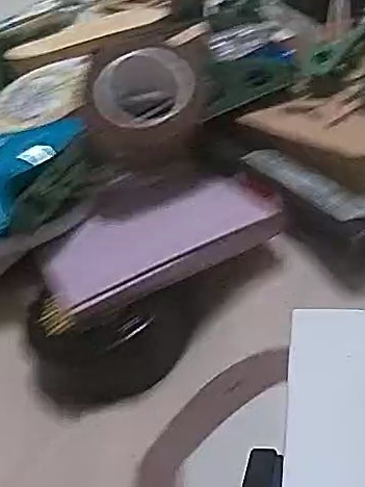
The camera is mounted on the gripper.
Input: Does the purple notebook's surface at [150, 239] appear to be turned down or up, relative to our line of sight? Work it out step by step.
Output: Normal (right, down, forward): [-0.28, -0.86, -0.42]
Result: up
